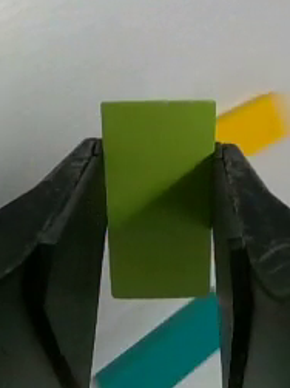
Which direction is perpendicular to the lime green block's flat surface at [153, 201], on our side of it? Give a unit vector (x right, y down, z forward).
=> [-0.01, 0.45, -0.89]
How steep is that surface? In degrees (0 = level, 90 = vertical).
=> 29°
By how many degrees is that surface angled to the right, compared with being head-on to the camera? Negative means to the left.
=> 0
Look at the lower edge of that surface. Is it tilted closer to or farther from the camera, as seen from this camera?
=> Farther
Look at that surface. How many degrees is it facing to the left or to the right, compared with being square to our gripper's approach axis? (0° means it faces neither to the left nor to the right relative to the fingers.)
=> Right by 4°
